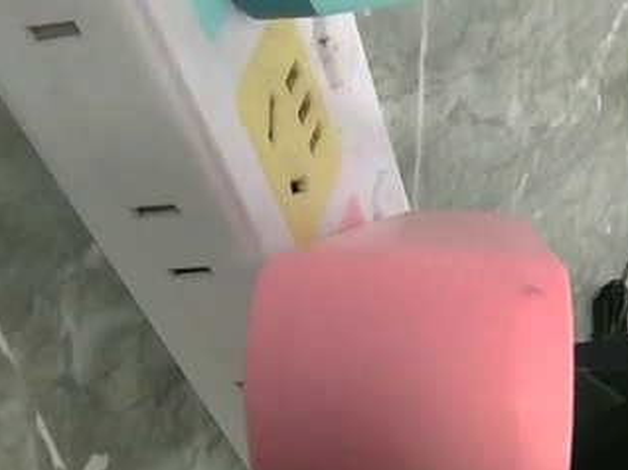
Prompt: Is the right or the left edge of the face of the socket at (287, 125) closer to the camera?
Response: the left edge

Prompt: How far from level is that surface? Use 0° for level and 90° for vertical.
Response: 4°

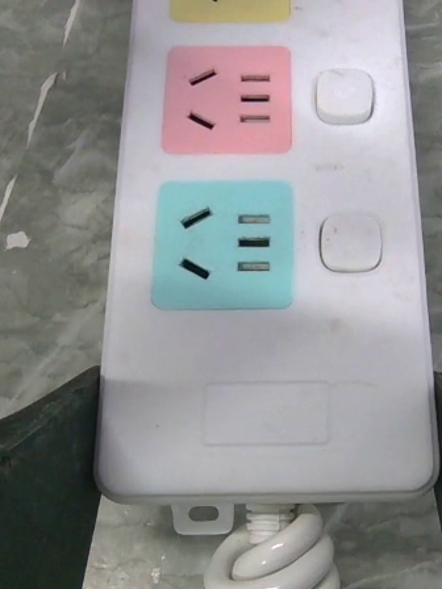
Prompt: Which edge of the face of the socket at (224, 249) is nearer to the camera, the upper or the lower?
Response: the lower edge

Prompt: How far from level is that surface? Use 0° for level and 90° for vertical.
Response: 8°

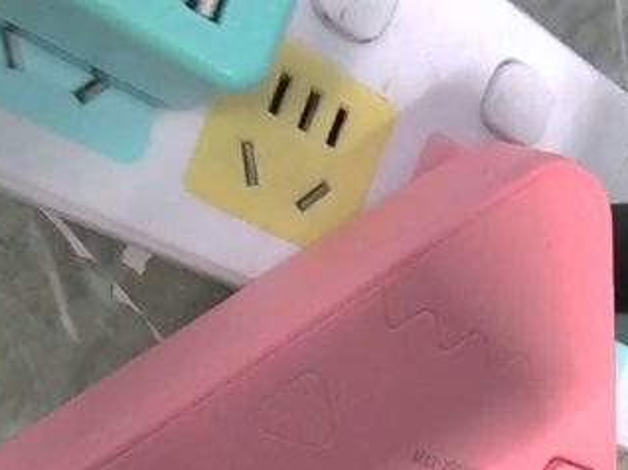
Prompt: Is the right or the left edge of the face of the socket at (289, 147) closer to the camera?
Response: the left edge

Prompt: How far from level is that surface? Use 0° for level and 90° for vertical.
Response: 1°

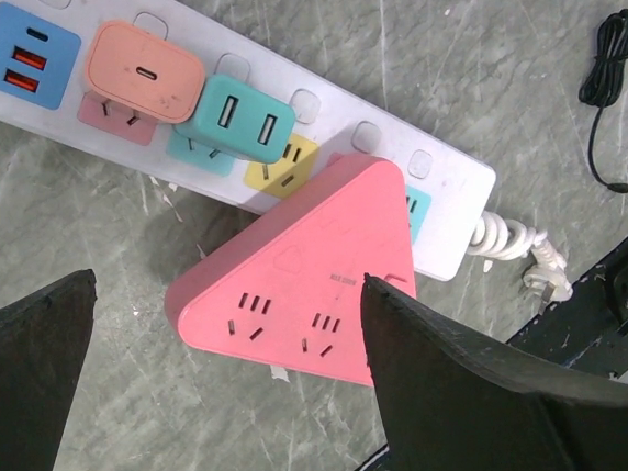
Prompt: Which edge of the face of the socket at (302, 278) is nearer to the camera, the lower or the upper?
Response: the upper edge

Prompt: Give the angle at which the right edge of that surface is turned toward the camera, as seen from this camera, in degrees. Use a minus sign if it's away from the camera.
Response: -27

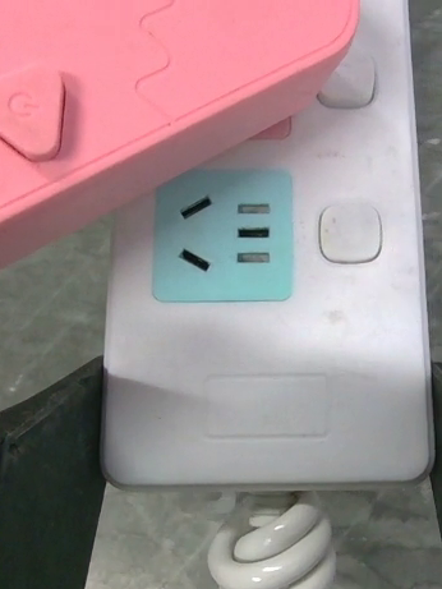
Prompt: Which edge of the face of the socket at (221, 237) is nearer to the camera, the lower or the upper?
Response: the lower edge

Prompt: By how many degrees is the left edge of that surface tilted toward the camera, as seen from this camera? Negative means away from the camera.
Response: -6

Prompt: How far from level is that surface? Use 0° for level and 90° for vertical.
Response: 9°

